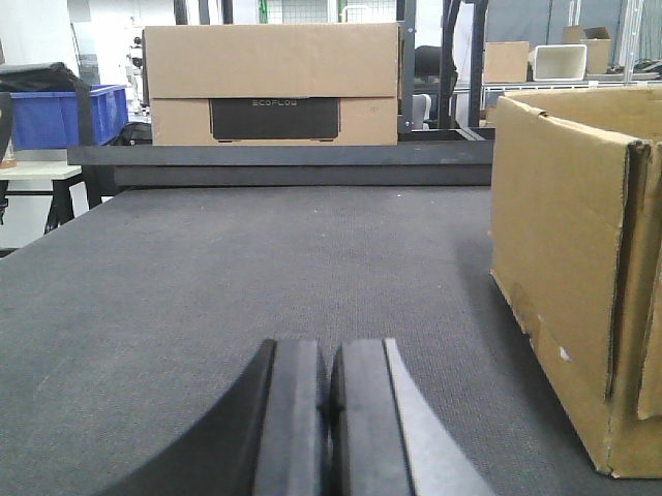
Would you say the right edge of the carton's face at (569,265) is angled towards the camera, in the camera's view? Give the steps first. Normal (right, down, forward): (-0.99, 0.05, 0.11)
Result: Yes
